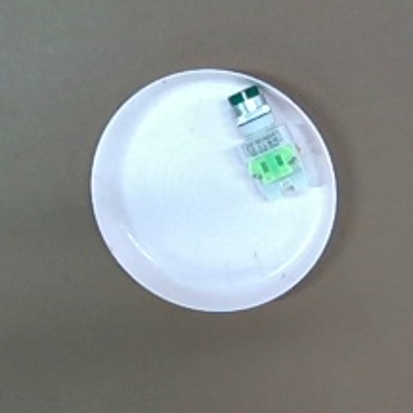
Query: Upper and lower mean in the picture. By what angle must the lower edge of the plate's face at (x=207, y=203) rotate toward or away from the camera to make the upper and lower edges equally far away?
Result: turn it toward the camera by 12°
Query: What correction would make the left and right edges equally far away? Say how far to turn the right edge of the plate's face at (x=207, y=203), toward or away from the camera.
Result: turn it away from the camera by 15°
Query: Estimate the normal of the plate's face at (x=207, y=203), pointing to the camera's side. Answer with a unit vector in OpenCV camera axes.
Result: [-0.25, 0.20, -0.95]
